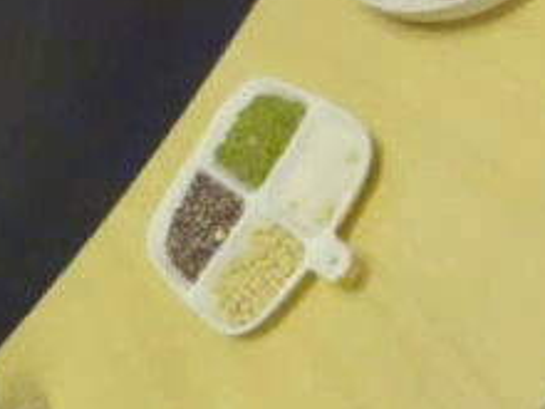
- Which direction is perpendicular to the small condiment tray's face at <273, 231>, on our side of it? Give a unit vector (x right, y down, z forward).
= (-0.60, -0.40, -0.69)
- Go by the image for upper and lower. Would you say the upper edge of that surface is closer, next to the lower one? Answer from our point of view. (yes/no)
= No.
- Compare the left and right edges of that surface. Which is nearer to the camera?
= Right.
